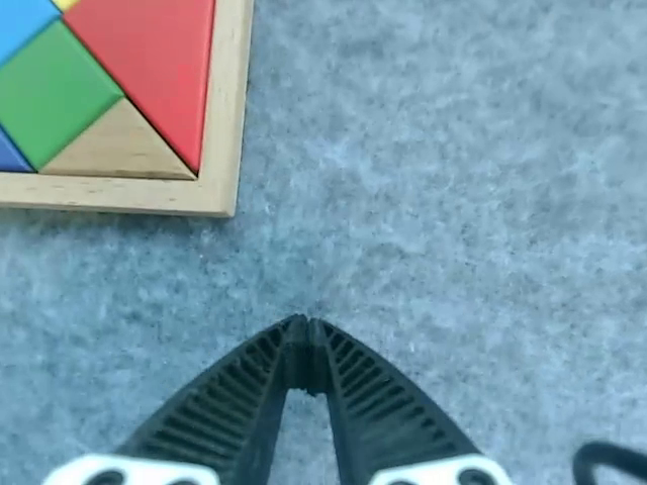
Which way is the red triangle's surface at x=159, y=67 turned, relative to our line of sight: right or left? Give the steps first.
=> Normal (right, down, forward): x=-0.08, y=-0.11, z=-0.99
Result: left
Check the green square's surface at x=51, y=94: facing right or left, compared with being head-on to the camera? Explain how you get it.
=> Normal (right, down, forward): x=-0.10, y=-0.10, z=-0.99
Result: left
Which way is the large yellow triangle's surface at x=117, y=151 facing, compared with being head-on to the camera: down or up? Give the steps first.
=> Normal (right, down, forward): x=-0.09, y=-0.10, z=-0.99
Result: up
